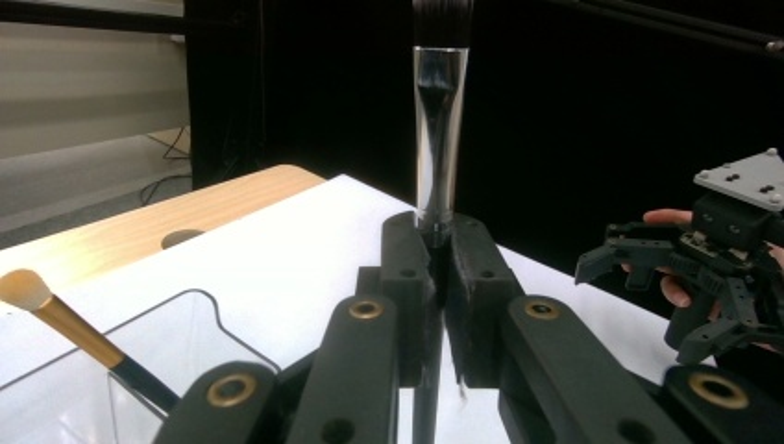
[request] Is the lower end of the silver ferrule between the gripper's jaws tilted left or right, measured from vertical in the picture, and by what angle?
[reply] left by 2 degrees
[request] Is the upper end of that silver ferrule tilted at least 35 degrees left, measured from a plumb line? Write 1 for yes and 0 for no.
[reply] 0
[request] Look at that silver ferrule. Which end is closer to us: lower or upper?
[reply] upper
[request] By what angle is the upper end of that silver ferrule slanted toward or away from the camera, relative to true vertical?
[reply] toward by 5 degrees
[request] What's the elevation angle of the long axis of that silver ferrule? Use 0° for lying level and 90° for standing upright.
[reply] 75 degrees
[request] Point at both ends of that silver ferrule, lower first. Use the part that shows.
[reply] (434, 246) and (441, 47)
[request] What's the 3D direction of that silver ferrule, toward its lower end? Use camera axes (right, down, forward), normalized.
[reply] [0.02, 0.86, 0.51]
